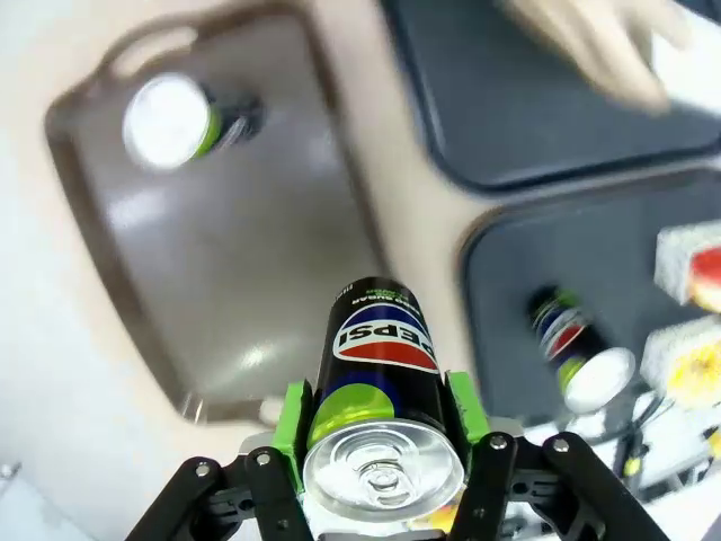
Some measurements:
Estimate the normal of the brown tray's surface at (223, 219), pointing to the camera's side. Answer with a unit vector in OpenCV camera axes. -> [-0.06, 0.41, -0.91]
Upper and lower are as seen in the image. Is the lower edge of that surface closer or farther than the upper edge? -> farther
